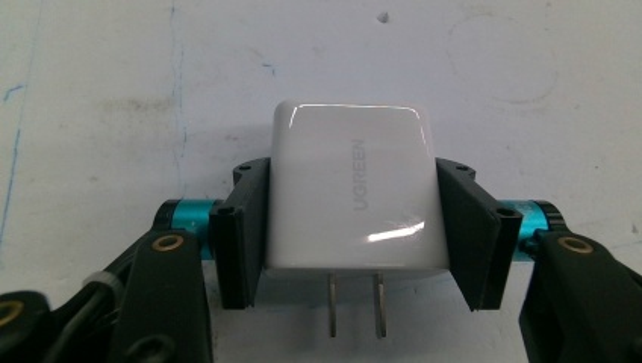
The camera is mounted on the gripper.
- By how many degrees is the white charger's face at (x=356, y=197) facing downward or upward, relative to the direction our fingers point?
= 38° up
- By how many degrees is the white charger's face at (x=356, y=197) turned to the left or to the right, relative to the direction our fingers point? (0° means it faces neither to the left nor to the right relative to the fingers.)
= 4° right
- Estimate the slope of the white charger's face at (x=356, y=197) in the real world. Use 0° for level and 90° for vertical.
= 3°
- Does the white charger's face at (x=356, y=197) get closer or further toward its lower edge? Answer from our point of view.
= Closer
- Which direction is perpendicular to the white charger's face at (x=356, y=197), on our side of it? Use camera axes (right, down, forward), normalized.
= (0.05, -0.34, -0.94)
